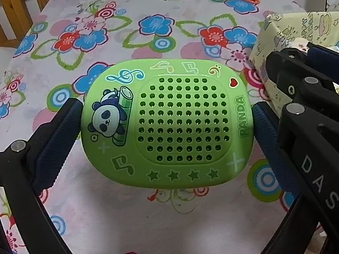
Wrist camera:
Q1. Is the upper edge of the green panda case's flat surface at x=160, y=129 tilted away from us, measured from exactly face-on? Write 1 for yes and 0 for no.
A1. 1

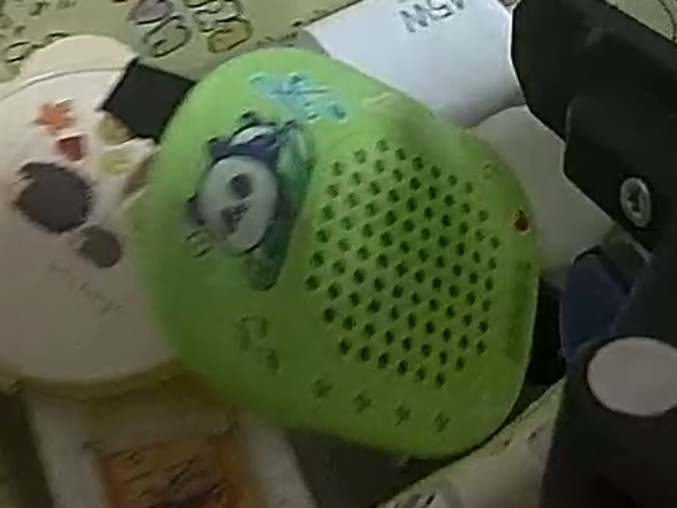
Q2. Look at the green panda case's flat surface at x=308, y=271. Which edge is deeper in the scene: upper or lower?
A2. The upper edge

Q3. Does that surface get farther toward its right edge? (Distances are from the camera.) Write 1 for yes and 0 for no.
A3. 1

